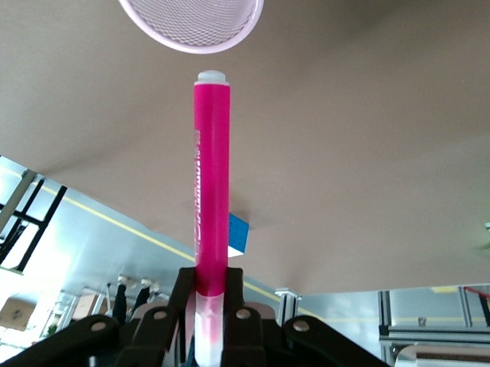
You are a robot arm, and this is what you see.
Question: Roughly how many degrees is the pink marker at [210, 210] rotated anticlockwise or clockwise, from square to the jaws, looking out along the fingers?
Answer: 3 deg clockwise

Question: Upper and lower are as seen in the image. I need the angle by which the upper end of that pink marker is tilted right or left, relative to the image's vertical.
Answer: 1 deg right

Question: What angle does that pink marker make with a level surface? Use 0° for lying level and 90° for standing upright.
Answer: 44 deg

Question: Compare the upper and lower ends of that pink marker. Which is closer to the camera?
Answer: upper

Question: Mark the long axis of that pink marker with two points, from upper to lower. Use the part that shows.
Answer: [213, 71] and [208, 366]

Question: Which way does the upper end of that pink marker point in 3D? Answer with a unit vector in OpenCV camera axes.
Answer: (0.04, -0.97, -0.25)

